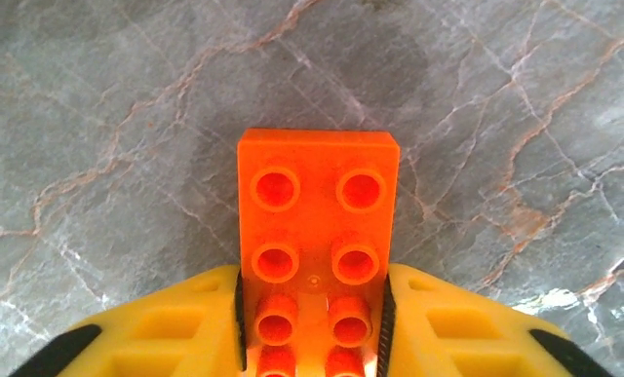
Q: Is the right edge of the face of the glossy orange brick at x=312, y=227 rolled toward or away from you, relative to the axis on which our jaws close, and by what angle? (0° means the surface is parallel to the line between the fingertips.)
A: 1° away.
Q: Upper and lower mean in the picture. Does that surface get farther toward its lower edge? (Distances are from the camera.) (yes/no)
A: Yes.
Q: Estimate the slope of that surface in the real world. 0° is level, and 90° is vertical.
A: 2°.
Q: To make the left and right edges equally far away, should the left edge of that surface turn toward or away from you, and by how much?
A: 0°.
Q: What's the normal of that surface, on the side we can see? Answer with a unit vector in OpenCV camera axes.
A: x=0.00, y=0.37, z=-0.93
